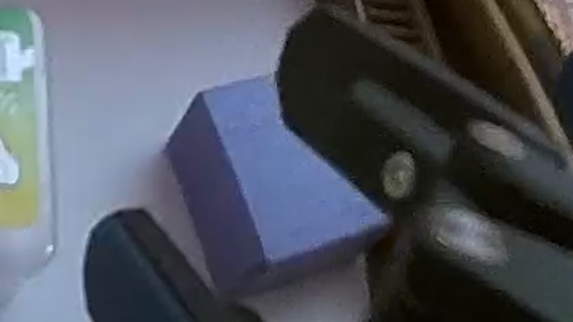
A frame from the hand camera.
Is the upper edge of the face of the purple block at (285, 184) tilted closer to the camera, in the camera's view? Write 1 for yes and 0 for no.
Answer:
0
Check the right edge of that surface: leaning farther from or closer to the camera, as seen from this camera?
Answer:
farther
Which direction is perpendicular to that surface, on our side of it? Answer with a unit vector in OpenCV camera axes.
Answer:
x=0.46, y=-0.47, z=-0.75
